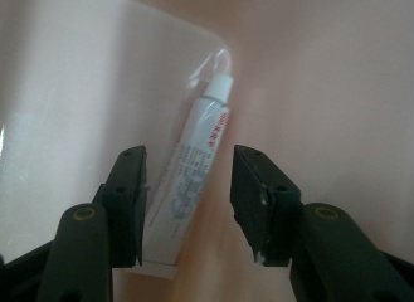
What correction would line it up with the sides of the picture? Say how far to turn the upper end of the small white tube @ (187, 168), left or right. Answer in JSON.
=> {"turn": "left", "degrees": 22}
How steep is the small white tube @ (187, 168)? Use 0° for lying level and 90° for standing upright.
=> 3°
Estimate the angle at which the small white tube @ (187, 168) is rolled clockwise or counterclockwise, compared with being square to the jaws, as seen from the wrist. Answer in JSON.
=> {"direction": "clockwise", "degrees": 23}
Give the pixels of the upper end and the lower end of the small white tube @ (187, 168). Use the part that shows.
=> (224, 74) and (149, 263)
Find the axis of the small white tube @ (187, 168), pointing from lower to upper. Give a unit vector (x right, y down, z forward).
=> (0.36, -0.93, 0.09)
